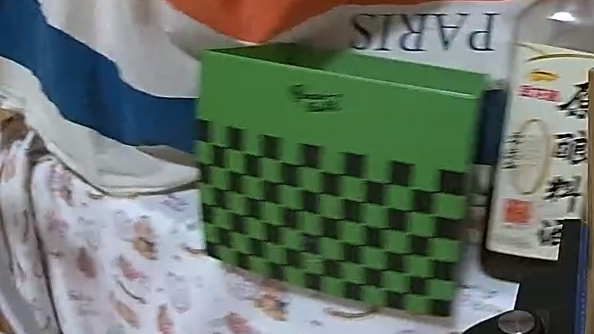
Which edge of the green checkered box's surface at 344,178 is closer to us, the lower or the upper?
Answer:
upper
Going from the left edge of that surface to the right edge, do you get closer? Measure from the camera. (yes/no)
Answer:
yes
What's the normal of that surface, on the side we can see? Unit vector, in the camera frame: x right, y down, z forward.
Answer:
(-0.44, 0.28, -0.85)
